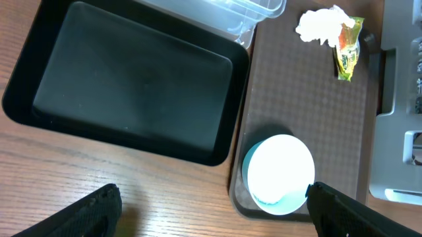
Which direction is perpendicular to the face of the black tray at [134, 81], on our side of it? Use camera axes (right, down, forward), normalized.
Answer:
(0.31, -0.06, -0.95)
